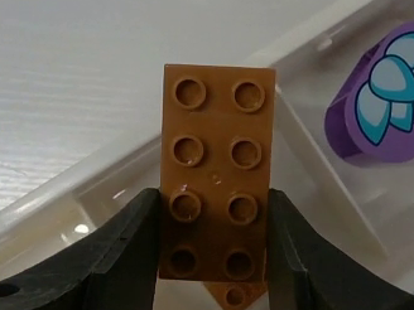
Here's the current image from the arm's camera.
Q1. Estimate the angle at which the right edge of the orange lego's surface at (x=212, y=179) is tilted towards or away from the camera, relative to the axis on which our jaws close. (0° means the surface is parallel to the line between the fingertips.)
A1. 0°.

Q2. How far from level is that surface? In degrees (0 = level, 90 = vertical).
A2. 9°.

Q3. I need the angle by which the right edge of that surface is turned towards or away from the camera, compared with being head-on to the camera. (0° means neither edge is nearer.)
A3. Towards by 2°.

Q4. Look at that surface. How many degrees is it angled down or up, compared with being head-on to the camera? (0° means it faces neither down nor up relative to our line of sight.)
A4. Down by 7°.

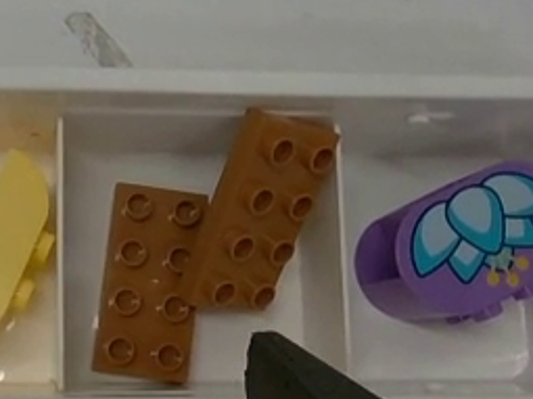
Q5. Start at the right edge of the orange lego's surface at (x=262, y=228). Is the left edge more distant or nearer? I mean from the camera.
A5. Nearer.

